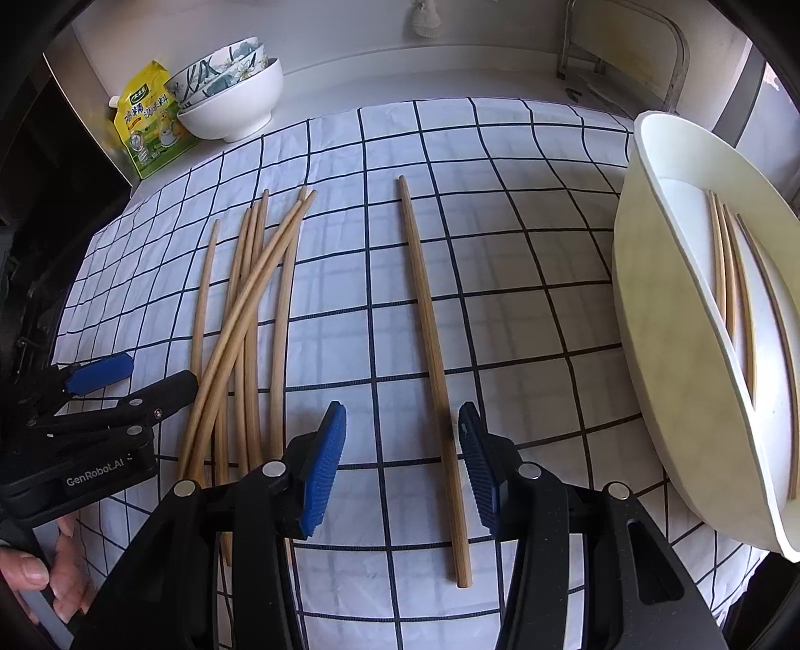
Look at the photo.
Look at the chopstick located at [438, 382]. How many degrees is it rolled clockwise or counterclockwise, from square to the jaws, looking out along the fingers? 8° counterclockwise.
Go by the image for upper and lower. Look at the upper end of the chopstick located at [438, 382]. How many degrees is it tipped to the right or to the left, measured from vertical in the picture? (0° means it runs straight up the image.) 9° to the left.
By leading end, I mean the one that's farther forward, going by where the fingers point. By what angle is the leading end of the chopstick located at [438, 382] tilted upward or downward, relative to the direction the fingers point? 52° upward.
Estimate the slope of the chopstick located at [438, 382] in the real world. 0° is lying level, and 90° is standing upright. 0°.
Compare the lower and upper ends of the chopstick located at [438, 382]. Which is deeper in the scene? The upper end.
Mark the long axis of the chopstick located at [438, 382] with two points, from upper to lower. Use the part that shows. [400, 175] and [465, 587]
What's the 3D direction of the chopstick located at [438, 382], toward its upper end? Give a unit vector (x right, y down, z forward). (-0.11, -0.89, 0.44)
